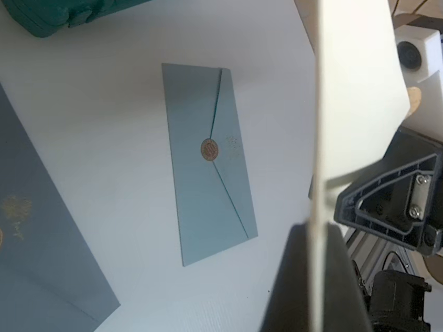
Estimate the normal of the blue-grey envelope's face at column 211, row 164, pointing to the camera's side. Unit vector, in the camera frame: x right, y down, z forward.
[0.62, -0.19, -0.76]

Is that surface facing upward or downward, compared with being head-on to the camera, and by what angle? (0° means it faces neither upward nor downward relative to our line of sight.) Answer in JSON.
{"direction": "up", "degrees": 14}

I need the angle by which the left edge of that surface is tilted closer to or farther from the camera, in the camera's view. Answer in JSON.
{"direction": "closer", "degrees": 37}

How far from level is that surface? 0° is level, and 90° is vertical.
0°

